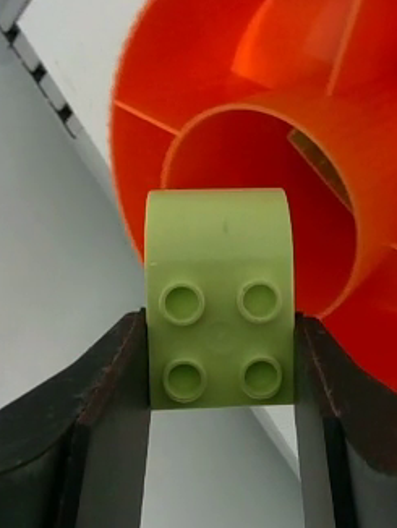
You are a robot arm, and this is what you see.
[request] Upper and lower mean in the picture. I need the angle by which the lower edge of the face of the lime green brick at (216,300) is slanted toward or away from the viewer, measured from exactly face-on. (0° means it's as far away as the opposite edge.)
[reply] 4° away.
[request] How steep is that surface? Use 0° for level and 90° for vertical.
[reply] 43°.
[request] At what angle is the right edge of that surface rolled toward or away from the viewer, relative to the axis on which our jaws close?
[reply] 4° away.
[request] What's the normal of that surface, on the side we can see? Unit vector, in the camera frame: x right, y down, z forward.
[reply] (-0.02, 0.02, -1.00)
